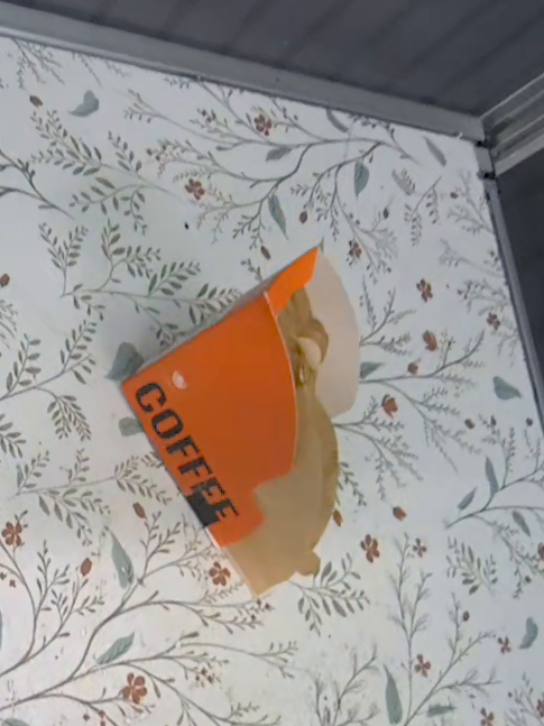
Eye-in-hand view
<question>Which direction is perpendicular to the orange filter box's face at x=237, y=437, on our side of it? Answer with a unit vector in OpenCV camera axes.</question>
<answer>(-0.50, 0.41, -0.76)</answer>
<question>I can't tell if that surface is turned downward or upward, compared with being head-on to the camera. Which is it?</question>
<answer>down</answer>
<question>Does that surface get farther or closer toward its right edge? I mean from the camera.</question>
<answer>closer</answer>
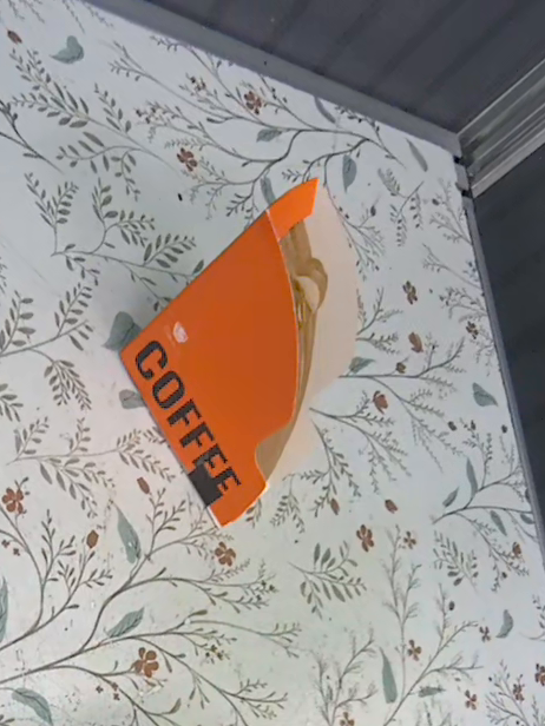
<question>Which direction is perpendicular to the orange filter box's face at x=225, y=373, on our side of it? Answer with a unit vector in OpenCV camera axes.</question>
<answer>(-0.48, 0.30, -0.82)</answer>
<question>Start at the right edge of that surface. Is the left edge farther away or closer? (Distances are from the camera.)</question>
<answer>farther away</answer>
